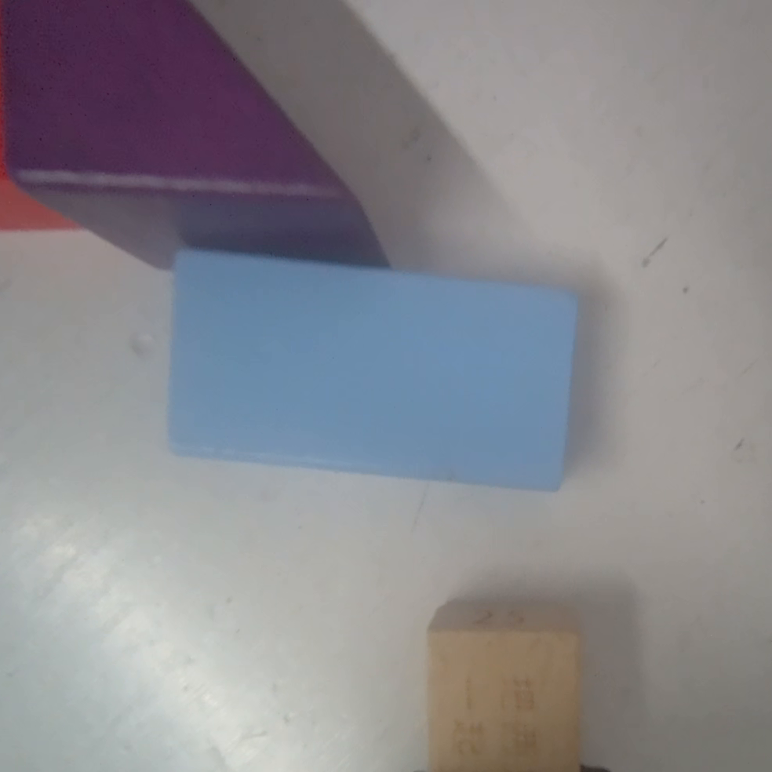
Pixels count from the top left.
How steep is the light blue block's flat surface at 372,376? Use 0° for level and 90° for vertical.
2°
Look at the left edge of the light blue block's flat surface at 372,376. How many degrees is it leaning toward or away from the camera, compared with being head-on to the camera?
Away from the camera by 5°
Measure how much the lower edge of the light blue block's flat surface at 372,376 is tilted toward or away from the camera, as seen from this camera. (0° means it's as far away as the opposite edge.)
Toward the camera by 7°
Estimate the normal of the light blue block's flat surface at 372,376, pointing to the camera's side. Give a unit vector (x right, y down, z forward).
(-0.06, -0.11, -0.99)
